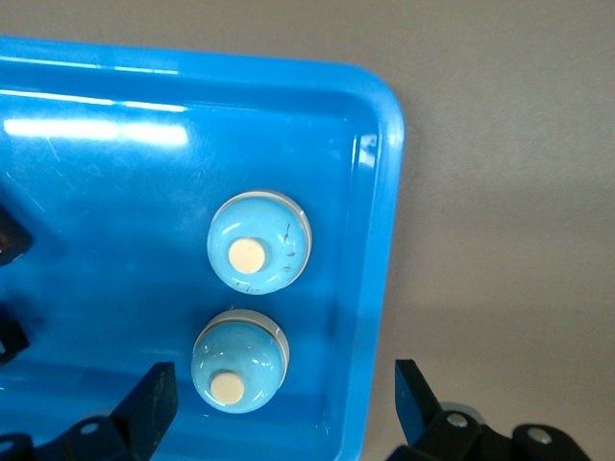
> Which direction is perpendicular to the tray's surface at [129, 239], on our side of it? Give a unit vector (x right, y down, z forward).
x=-0.08, y=0.18, z=-0.98
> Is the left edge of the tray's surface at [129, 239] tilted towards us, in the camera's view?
No.
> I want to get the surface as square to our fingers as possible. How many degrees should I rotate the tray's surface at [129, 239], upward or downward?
Turn it up by 4 degrees.
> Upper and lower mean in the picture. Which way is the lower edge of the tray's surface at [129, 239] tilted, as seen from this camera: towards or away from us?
Away.
